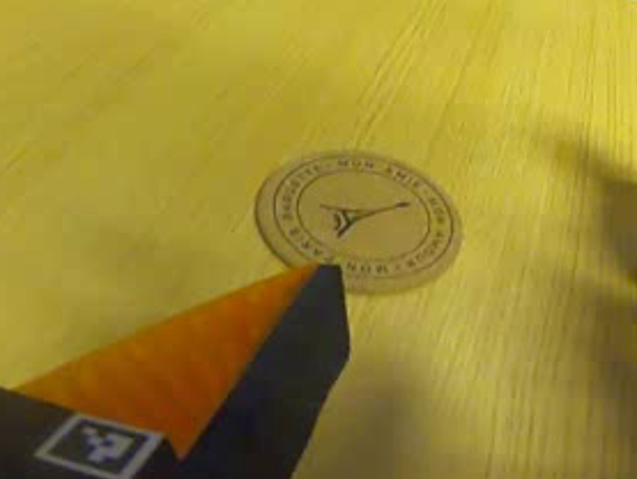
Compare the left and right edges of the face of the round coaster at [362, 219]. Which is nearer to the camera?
the left edge

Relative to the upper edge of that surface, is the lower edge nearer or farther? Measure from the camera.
nearer

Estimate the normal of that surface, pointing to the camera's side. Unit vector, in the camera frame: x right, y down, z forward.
(0.15, -0.61, -0.78)

